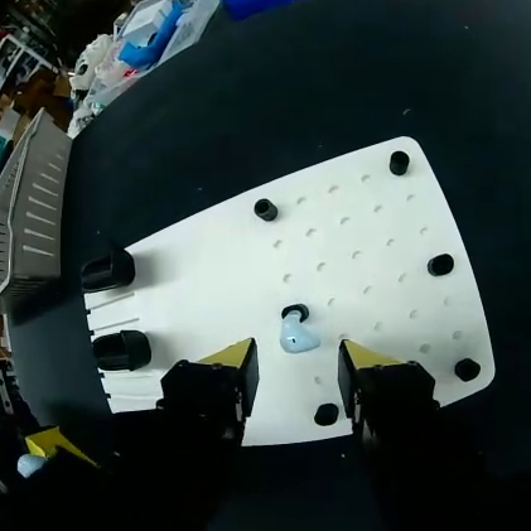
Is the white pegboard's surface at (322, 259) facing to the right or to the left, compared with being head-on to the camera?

Left.

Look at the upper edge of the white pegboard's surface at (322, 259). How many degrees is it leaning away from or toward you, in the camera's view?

6° away.

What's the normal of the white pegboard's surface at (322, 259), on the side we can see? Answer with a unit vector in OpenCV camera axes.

(-0.35, -0.09, -0.93)

